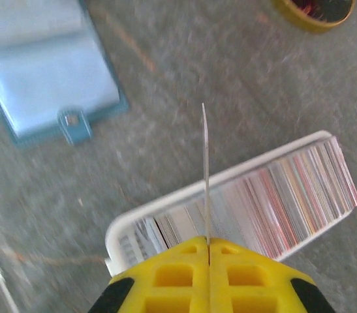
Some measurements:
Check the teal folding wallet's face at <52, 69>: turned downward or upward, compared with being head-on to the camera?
Upward.
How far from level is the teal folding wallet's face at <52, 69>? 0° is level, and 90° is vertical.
0 degrees.
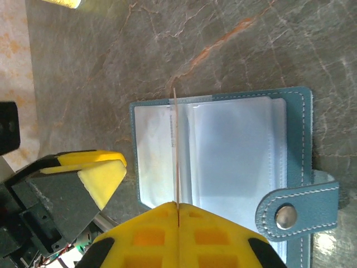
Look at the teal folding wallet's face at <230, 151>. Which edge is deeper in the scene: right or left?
The left edge.
